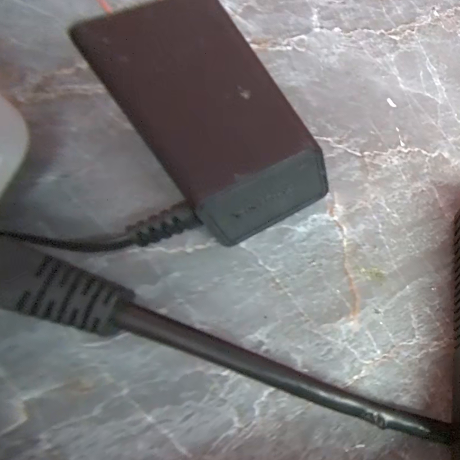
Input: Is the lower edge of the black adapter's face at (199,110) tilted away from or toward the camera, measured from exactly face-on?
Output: Toward the camera
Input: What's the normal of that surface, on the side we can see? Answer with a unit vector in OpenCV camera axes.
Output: x=-0.20, y=-0.42, z=-0.89
